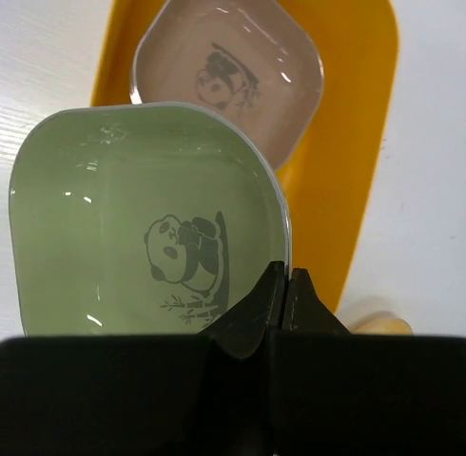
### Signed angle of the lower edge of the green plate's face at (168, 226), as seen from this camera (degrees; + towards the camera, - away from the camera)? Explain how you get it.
Normal (right, down, forward): x=-0.35, y=0.15, z=-0.92
Result: -10

